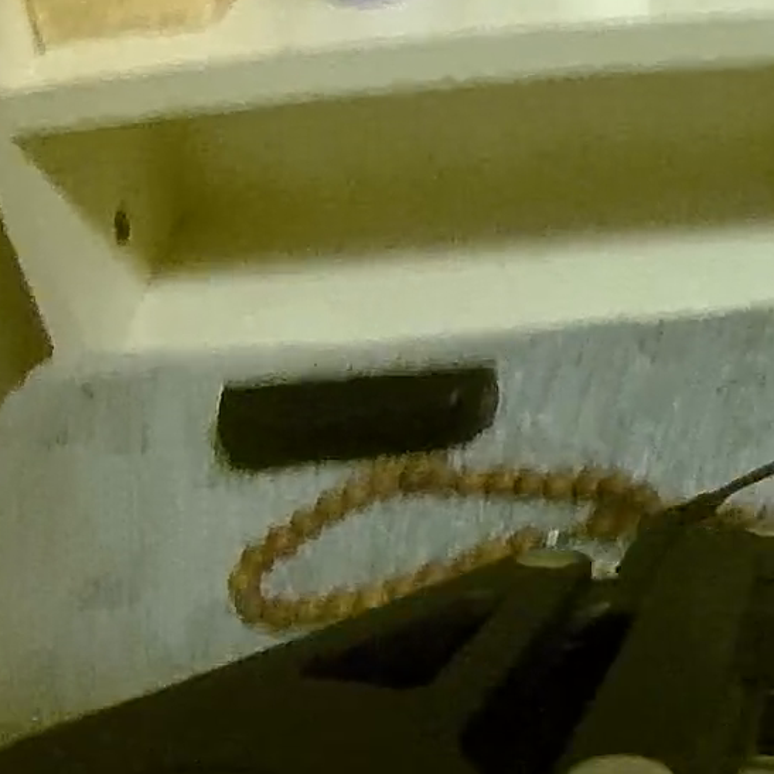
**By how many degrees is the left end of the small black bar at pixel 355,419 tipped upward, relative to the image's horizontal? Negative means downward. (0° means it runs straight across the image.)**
-5

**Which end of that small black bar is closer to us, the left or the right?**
the right end

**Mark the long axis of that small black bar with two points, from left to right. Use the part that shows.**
210,431 and 502,404

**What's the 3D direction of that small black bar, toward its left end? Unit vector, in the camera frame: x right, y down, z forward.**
[-0.99, 0.10, 0.12]

